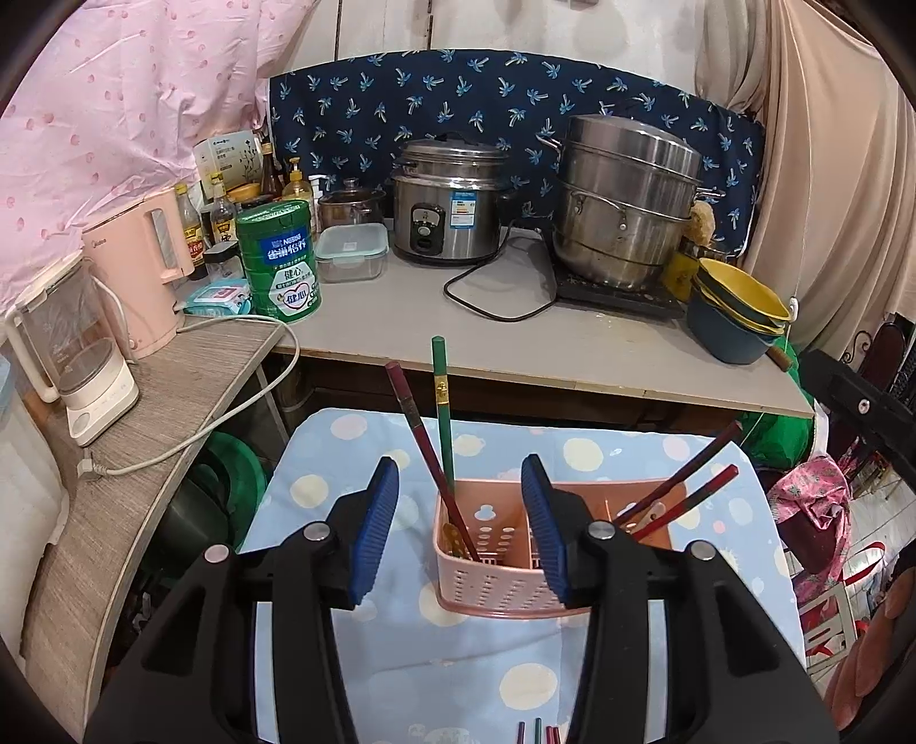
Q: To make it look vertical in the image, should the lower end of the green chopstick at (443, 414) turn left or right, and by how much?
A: turn it left by 5 deg
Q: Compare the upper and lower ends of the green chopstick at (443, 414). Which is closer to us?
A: upper
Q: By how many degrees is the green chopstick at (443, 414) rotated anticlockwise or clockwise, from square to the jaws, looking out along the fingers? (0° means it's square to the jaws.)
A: anticlockwise by 4 deg
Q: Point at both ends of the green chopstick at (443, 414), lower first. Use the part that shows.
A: (450, 493) and (437, 336)
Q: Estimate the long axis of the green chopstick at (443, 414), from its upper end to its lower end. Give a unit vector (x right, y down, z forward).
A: x=0.06, y=0.96, z=0.29
